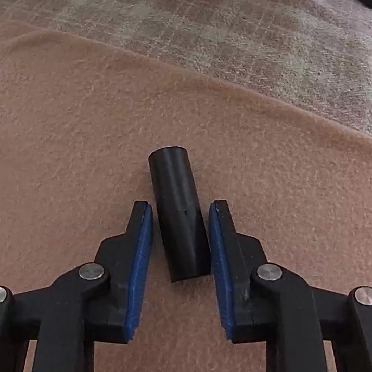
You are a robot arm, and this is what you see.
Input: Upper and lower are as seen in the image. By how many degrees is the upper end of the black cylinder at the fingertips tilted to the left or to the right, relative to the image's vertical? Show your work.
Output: Ends: upper (169, 147); lower (191, 279)
Result: 10 degrees to the left
